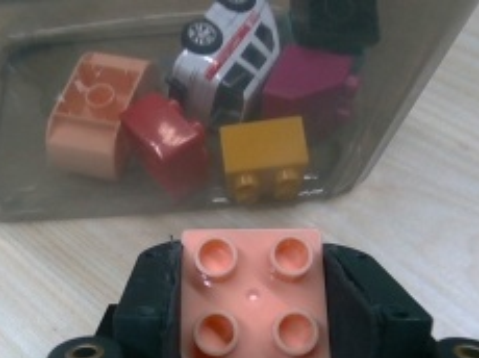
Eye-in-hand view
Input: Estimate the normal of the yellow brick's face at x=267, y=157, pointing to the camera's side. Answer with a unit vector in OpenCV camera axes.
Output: x=0.11, y=0.86, z=-0.50
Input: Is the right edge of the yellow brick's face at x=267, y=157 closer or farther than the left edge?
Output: Farther
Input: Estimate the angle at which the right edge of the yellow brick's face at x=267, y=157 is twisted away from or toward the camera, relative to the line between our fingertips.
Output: Away by 5 degrees
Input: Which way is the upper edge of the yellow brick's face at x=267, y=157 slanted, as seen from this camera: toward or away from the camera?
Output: Toward
